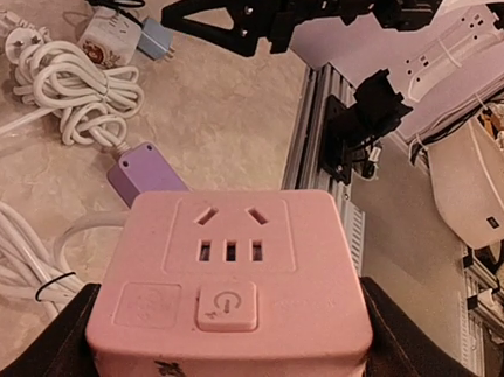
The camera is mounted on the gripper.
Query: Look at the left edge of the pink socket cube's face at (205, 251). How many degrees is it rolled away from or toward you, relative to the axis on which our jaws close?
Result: 0 degrees
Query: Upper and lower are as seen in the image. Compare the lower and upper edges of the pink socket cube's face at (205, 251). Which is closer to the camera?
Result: The lower edge
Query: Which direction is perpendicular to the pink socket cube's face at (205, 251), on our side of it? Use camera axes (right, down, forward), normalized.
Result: x=0.02, y=-0.80, z=-0.60
